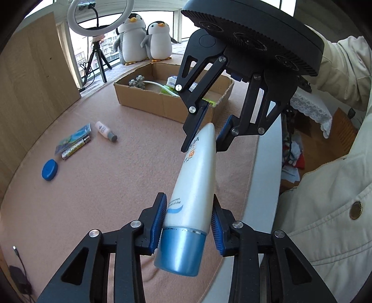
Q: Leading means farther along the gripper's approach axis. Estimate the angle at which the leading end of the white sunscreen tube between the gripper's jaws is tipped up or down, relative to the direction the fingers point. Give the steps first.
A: Ends: upper (206, 122); lower (174, 273)
Axis, lower to upper (right, down, forward): [0.21, -0.71, 0.67]
Fingers: [-0.02, -0.21, 0.98]
Result: 35° up
